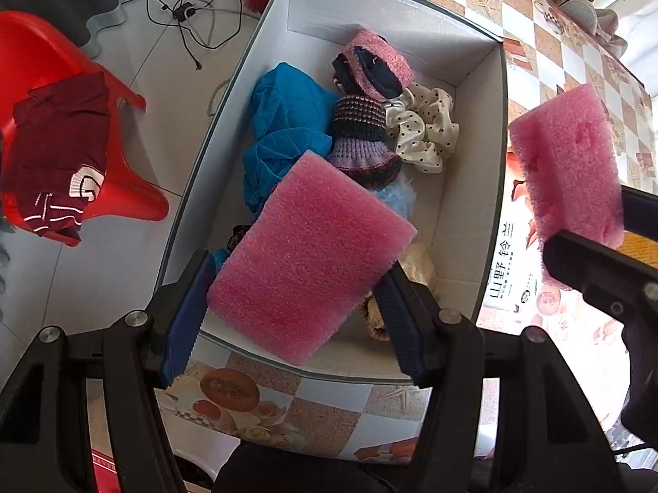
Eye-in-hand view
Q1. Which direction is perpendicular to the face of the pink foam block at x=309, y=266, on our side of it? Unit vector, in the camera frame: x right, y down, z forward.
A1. x=0.03, y=0.23, z=-0.97

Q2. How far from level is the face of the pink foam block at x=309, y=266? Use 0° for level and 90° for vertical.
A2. 16°

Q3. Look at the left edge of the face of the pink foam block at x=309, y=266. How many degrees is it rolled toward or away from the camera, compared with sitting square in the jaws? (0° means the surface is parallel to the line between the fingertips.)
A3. away from the camera by 5°

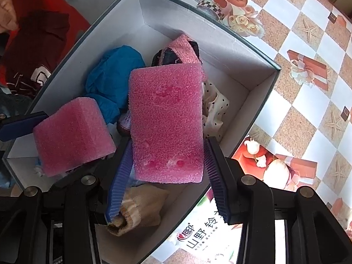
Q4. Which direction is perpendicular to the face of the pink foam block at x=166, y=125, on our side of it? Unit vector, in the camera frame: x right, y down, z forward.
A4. x=-0.16, y=0.12, z=-0.98

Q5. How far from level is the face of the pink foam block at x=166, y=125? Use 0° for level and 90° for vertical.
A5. 13°

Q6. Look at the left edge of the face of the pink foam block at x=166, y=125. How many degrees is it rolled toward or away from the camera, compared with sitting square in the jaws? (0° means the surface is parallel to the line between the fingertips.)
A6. away from the camera by 12°

